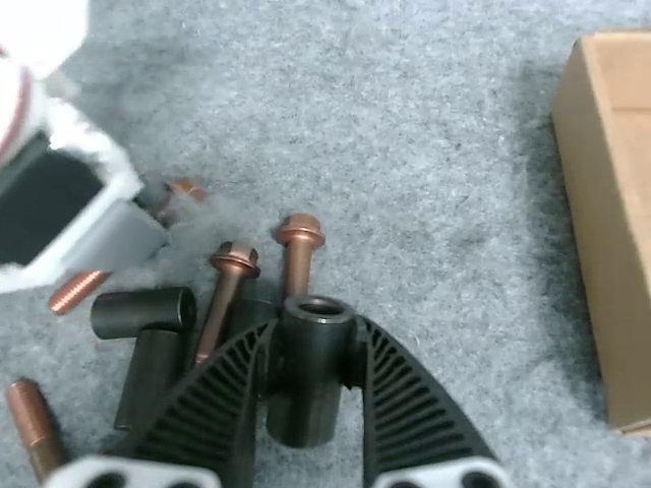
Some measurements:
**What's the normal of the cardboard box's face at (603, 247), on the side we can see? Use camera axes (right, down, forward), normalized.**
[-0.99, -0.04, 0.13]

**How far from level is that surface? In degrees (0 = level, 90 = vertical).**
88°

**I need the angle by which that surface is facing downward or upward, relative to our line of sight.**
5° up

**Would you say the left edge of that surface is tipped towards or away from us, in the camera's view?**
Away

